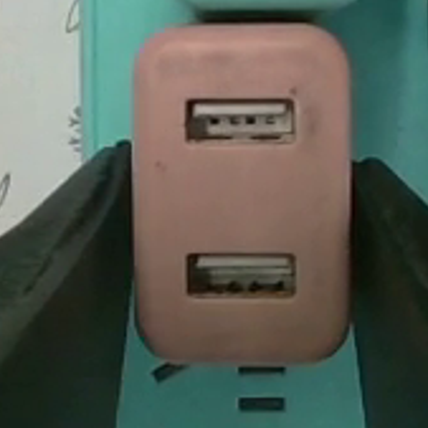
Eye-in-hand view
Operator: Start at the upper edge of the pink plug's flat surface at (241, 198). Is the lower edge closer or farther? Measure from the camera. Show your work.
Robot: Normal (right, down, forward): x=-0.05, y=0.19, z=-0.98
Result: Farther
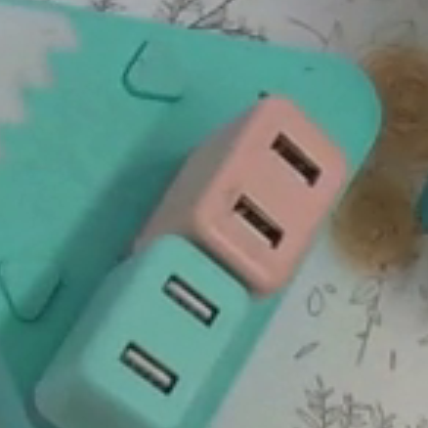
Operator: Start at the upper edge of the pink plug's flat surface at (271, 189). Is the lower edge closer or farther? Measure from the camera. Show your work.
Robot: Normal (right, down, forward): x=0.42, y=-0.30, z=-0.86
Result: Closer
